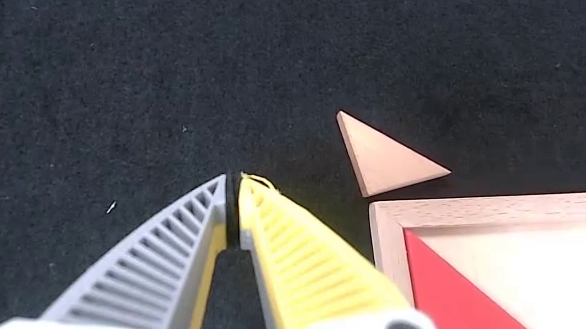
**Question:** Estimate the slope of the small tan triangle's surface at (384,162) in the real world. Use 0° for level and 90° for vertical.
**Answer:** 3 degrees

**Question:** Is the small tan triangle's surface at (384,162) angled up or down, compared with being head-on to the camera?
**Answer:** Up

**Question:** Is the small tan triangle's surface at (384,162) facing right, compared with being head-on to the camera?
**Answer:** Yes

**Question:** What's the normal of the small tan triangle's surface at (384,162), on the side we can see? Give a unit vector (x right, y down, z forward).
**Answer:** x=0.10, y=-0.23, z=-0.97

